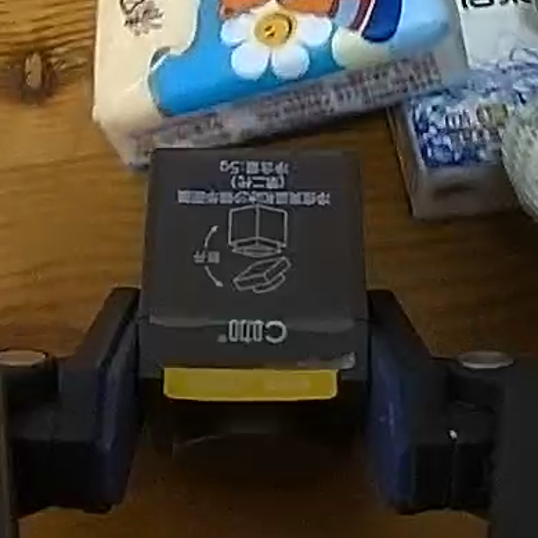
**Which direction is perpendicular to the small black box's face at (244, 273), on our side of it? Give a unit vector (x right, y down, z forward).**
(0.00, -0.50, -0.86)

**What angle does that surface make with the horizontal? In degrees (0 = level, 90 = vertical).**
5 degrees

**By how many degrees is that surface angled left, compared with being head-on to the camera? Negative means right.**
1

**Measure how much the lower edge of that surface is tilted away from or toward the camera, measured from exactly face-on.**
30 degrees toward the camera

